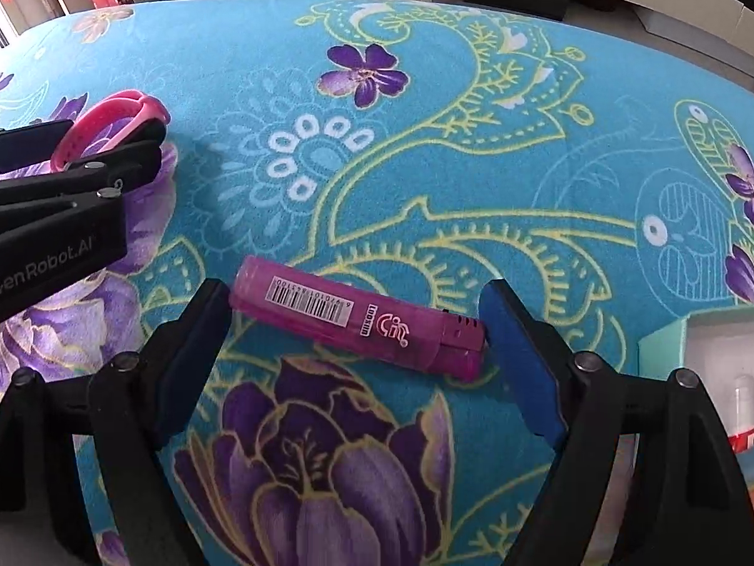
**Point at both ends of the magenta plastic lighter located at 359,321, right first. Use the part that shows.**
486,354 and 235,277

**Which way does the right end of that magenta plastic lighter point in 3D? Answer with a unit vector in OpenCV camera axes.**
x=0.96, y=0.30, z=0.02

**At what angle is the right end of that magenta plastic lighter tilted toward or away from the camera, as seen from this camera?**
0°

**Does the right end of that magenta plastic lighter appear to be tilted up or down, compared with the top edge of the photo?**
Down

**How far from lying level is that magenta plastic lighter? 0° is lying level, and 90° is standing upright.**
8°

